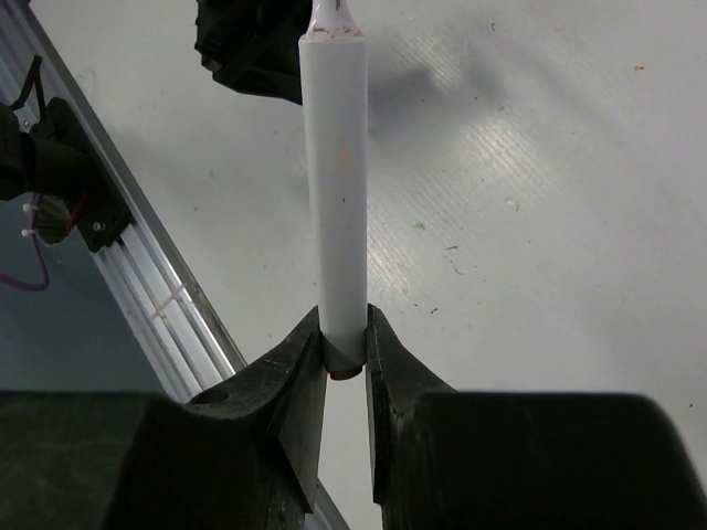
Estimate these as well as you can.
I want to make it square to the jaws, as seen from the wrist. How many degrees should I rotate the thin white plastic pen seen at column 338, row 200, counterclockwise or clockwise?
0 degrees

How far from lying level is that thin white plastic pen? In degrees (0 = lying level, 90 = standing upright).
34 degrees

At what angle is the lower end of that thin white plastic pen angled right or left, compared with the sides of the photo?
3 degrees right

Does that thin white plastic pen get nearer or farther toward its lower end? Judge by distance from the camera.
Farther

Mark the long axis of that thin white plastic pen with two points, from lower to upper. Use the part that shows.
column 347, row 378 and column 329, row 0

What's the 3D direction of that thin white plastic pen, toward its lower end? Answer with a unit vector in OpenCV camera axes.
[0.02, 0.80, 0.59]

